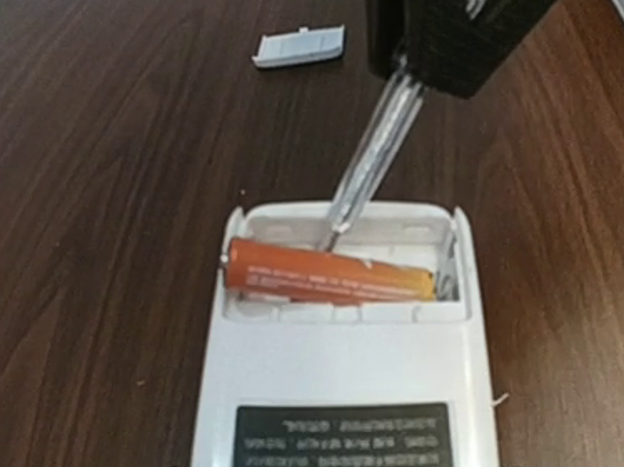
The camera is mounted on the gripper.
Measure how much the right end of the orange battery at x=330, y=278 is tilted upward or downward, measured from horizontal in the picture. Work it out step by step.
Ends: right x=435, y=288; left x=225, y=265
Result: 6° downward
